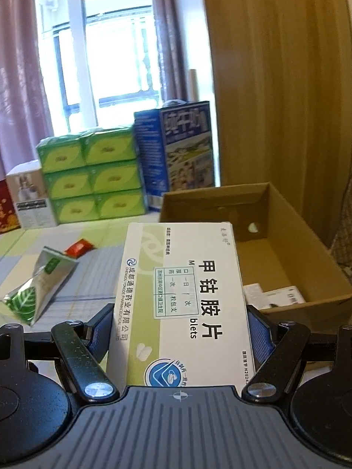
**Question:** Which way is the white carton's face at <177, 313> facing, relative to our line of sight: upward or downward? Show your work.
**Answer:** Normal (right, down, forward): [-0.01, -0.72, -0.70]
Result: upward

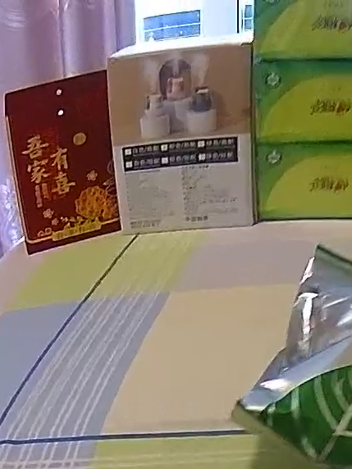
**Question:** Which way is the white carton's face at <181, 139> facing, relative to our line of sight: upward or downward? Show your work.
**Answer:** Normal (right, down, forward): [-0.21, 0.33, -0.92]
Result: downward

